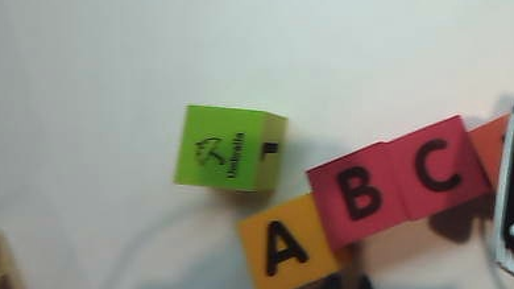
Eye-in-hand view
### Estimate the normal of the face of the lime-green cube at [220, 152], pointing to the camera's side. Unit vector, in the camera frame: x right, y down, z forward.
x=-0.34, y=-0.06, z=-0.94

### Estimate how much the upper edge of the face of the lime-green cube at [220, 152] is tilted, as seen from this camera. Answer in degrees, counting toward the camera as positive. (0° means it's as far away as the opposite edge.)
-3

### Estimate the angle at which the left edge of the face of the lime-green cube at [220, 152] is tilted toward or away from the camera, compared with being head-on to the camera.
Away by 23°.

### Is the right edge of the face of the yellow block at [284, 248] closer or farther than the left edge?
Closer.

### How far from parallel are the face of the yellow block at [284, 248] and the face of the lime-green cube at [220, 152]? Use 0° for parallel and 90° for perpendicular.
1°.

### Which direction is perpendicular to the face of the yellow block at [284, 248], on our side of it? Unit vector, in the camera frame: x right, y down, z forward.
x=-0.34, y=-0.07, z=-0.94

